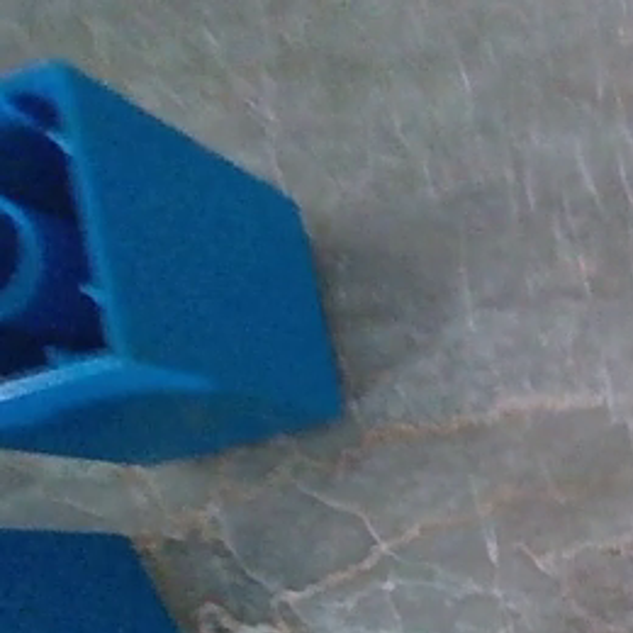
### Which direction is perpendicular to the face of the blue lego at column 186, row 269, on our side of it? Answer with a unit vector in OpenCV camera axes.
(0.83, -0.29, -0.47)

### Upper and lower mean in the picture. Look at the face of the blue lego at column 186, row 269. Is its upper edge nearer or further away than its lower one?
Further away.

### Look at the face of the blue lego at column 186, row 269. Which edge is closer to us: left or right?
Left.

